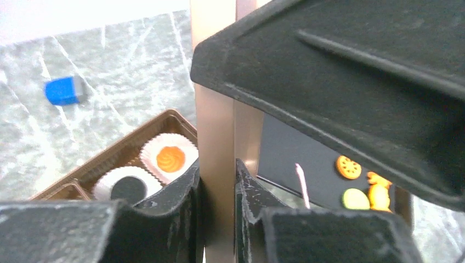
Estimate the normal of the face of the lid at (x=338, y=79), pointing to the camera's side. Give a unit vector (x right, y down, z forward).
[-0.34, 0.42, -0.84]
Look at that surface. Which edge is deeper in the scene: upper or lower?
Lower.
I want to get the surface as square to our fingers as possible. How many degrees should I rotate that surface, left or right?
Turn it right by 21 degrees.
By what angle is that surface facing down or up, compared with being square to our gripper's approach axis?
Up by 24 degrees.
